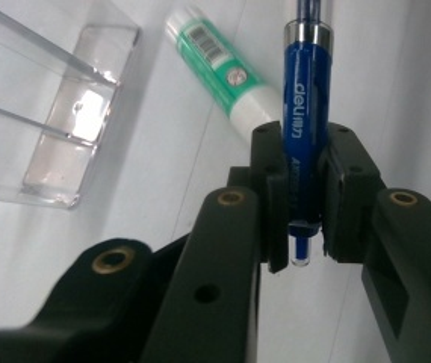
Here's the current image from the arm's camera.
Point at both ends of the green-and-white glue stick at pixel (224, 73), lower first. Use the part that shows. (268, 127) and (174, 11)
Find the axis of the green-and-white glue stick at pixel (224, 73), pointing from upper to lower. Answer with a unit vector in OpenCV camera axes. x=0.48, y=0.74, z=-0.47
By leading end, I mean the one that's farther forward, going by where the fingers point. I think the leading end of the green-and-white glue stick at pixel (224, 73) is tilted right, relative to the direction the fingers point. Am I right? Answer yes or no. No.
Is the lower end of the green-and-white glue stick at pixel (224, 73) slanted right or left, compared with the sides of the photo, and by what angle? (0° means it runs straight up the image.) 39° right.
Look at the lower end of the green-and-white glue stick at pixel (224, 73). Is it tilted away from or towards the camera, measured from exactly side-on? Towards.
